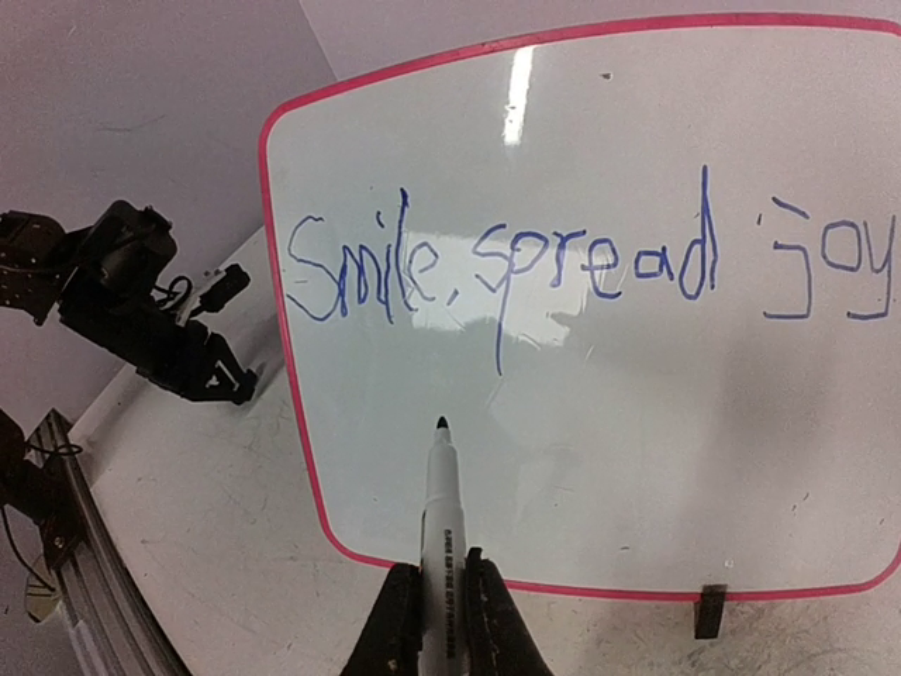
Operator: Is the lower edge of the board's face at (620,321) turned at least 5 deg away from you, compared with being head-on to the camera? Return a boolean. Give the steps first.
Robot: Normal (right, down, forward): [-0.36, 0.32, -0.88]
Result: true
